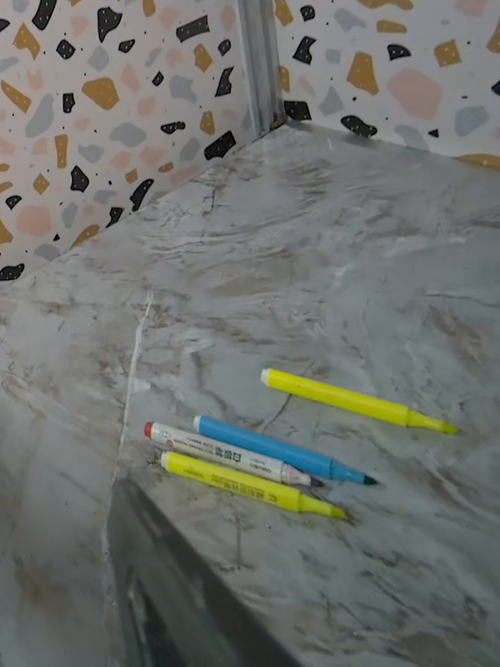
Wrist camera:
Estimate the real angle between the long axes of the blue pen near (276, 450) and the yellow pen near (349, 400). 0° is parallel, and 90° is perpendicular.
3°
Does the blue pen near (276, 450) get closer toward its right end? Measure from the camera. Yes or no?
Yes
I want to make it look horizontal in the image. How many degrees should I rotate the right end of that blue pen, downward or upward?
Turn it up by 19°
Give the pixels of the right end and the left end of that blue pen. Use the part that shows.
(376, 484) and (193, 421)
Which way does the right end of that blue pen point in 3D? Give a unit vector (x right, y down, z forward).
x=0.96, y=0.16, z=-0.21
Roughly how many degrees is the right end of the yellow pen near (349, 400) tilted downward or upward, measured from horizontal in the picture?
Down by 16°
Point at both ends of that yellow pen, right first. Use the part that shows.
(458, 431) and (260, 375)
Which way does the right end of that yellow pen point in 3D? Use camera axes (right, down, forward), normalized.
x=0.95, y=0.18, z=-0.25
